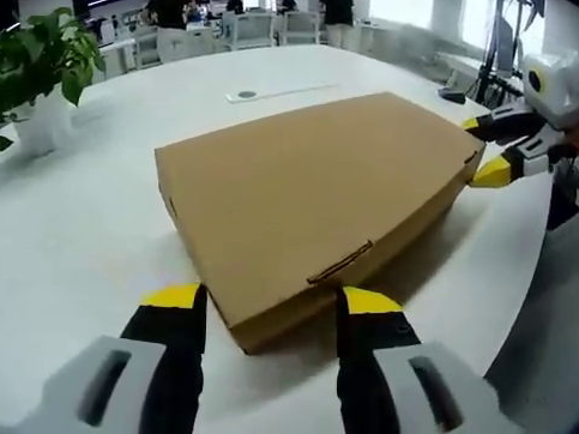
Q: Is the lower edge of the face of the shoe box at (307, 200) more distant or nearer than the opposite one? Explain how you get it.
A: Normal (right, down, forward): x=0.02, y=-0.67, z=-0.74
Result: Nearer.
